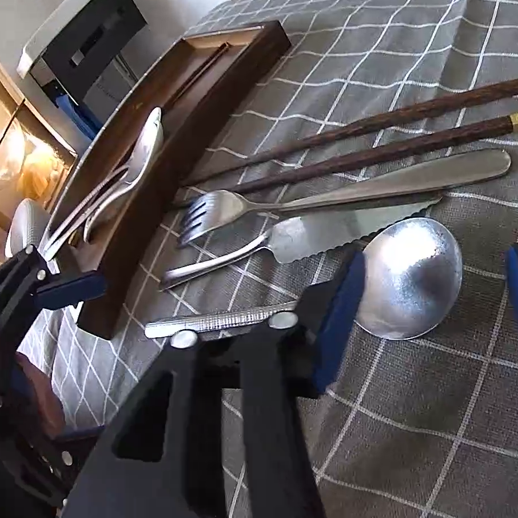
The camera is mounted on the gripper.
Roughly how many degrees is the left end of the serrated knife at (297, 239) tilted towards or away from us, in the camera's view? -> away from us by 32 deg
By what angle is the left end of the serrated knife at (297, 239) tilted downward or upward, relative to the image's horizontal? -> downward by 16 deg
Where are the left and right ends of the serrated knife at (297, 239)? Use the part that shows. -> (156, 277) and (440, 196)
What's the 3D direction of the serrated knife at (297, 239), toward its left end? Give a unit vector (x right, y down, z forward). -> x=-0.81, y=0.22, z=0.55
